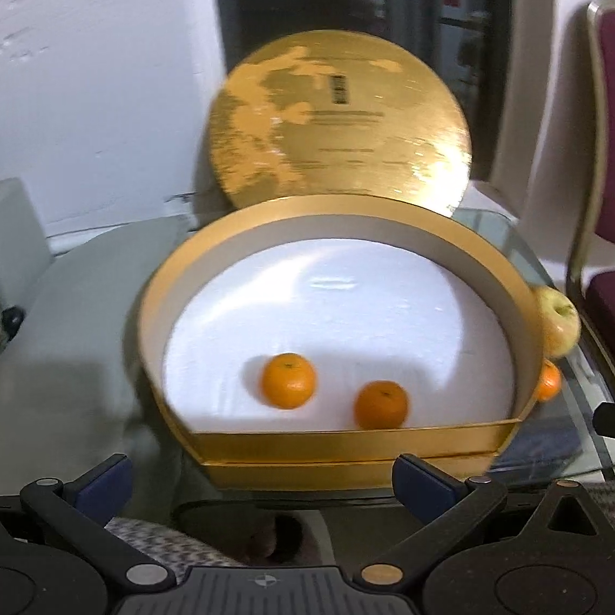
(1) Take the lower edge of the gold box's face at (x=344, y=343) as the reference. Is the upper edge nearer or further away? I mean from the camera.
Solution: Further away.
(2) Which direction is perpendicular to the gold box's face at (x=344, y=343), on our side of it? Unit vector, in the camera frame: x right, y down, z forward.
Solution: x=-0.02, y=-0.73, z=-0.69
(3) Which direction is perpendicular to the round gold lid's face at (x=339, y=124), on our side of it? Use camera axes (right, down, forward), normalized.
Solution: x=0.01, y=0.05, z=-1.00
